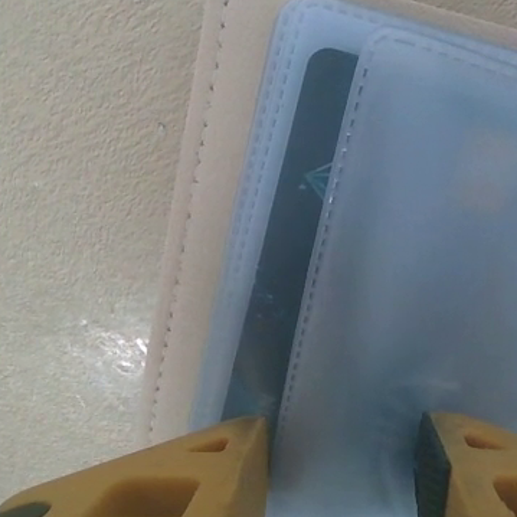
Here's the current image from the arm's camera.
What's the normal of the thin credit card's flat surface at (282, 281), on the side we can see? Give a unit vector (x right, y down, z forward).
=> x=-0.33, y=0.20, z=-0.92
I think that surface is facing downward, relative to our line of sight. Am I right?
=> yep
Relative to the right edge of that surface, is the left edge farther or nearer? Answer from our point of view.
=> farther
